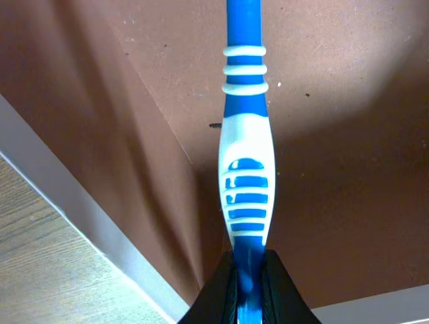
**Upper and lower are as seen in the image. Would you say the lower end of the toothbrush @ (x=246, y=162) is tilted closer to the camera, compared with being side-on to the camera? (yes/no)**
no

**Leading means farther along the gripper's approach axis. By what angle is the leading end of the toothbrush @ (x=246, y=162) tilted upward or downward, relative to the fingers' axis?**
up by 75 degrees

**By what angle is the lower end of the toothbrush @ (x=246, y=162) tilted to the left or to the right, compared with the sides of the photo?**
right by 1 degree

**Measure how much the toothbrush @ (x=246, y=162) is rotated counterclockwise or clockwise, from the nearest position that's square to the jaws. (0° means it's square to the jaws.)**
CCW by 2 degrees

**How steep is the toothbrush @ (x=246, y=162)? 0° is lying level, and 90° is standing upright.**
22 degrees

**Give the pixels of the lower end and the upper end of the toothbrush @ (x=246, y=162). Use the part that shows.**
(x=250, y=323) and (x=243, y=0)

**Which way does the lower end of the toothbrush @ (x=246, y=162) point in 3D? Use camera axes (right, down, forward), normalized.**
(0.04, 0.98, 0.19)

